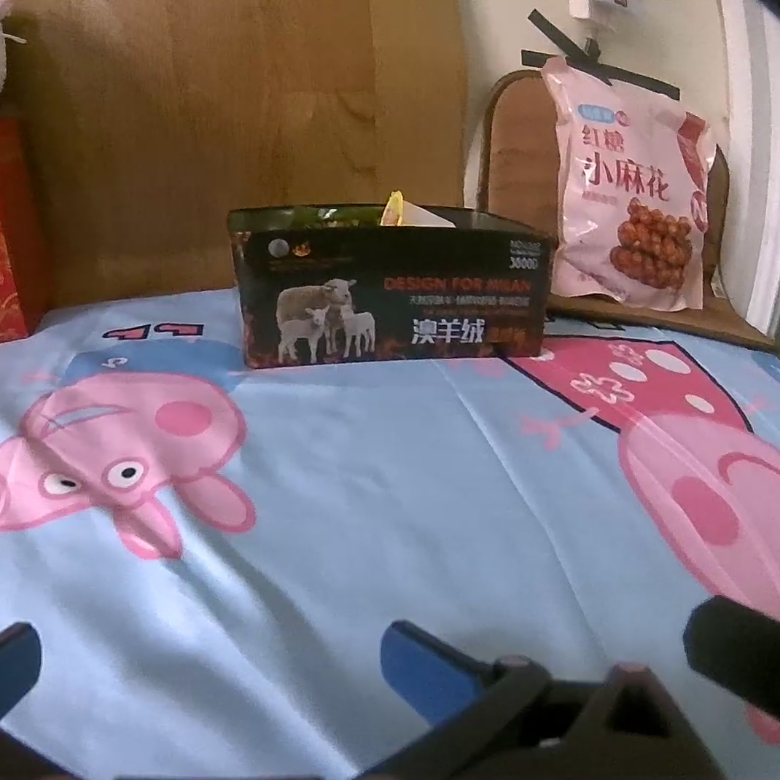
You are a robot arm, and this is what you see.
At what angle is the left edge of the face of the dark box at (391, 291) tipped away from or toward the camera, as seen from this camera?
17 degrees toward

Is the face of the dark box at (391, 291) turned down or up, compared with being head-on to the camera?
down

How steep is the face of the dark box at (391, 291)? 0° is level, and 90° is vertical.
86 degrees

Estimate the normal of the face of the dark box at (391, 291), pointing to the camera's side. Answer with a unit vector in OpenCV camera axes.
(0.27, 0.42, -0.87)

